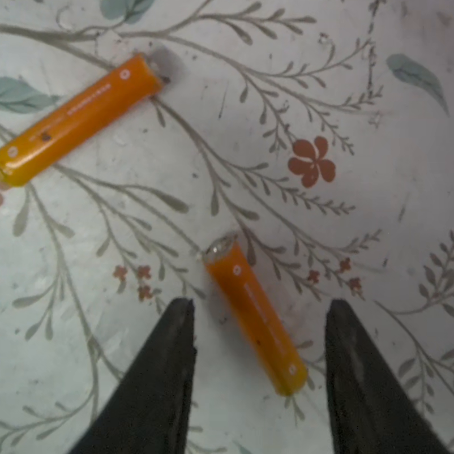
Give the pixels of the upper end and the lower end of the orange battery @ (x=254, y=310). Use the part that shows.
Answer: (x=217, y=240) and (x=296, y=391)
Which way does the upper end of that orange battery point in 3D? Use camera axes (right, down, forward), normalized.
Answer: [-0.48, -0.83, -0.29]
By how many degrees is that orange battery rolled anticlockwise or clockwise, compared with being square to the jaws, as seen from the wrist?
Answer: 29° anticlockwise
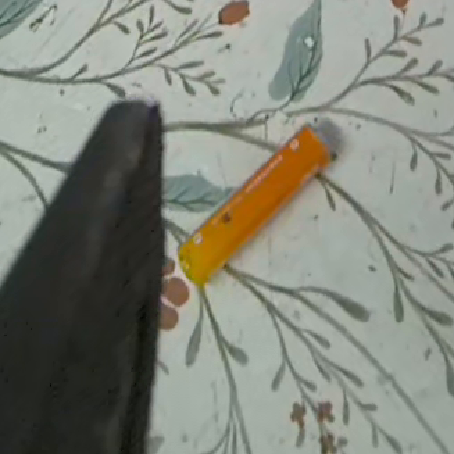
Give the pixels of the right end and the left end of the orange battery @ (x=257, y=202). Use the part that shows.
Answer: (x=324, y=136) and (x=185, y=273)
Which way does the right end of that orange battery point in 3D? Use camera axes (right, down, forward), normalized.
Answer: [0.78, -0.62, -0.07]
